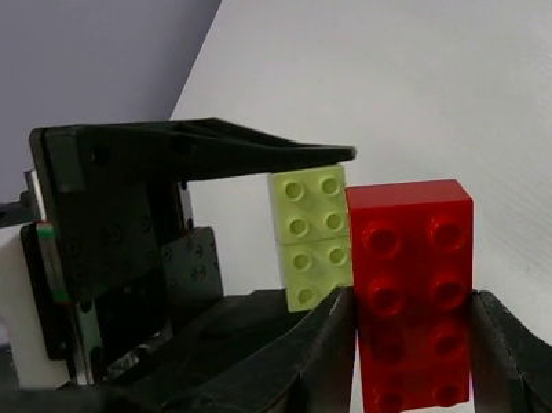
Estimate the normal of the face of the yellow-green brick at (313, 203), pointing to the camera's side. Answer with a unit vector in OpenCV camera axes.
[0.08, 0.16, -0.98]
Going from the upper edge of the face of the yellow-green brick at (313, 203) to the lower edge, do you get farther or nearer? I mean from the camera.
Farther
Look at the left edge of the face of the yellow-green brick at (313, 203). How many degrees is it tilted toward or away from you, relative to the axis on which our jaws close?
Toward me by 20 degrees
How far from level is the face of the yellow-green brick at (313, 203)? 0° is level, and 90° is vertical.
57 degrees
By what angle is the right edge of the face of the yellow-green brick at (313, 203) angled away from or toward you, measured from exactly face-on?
Away from me by 9 degrees
